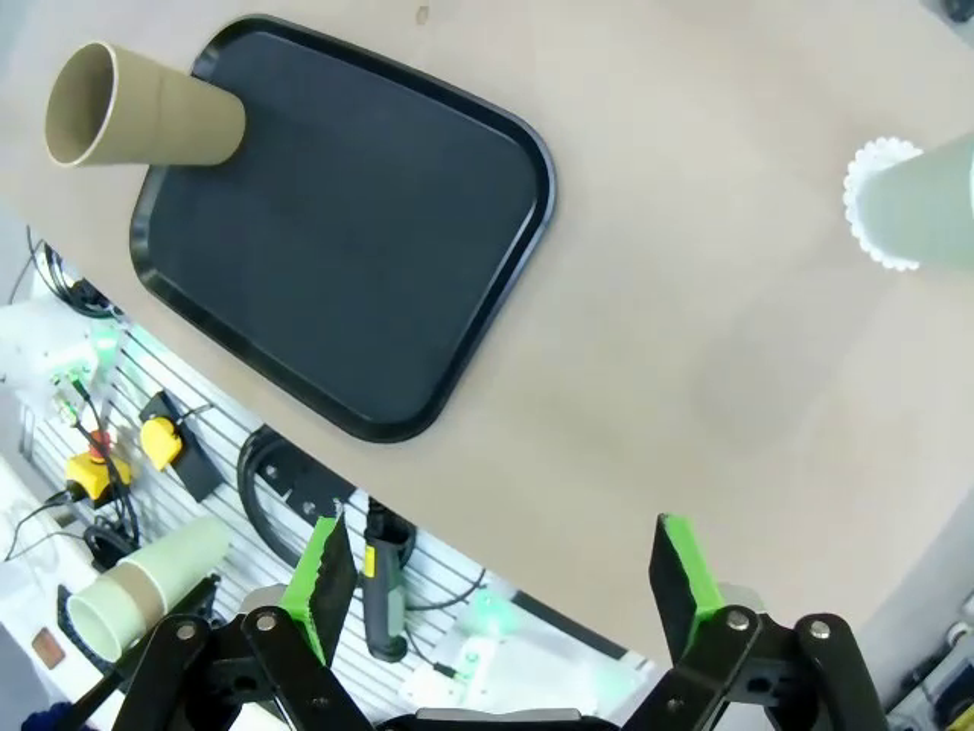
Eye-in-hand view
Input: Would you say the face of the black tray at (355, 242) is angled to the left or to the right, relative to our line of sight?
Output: Left
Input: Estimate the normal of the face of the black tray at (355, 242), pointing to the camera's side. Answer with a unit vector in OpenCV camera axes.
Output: [-0.21, 0.21, -0.96]
